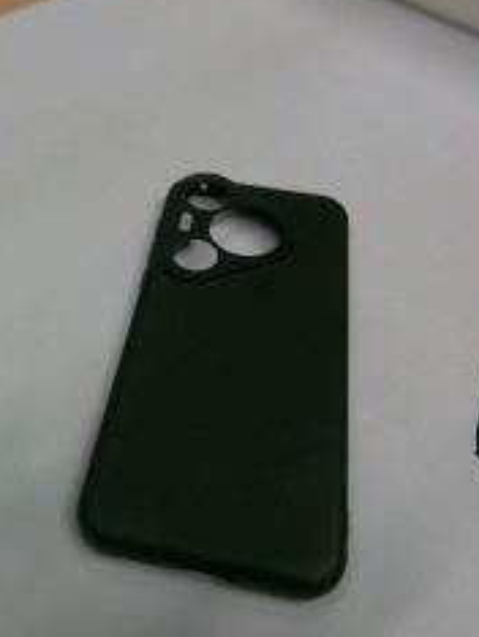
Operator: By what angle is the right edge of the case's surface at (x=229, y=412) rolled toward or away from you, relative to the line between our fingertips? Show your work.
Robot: Normal (right, down, forward): (0.13, -0.61, -0.78)
Line between the fingertips: (0.98, 0.00, 0.18)
Result: 1 deg toward me
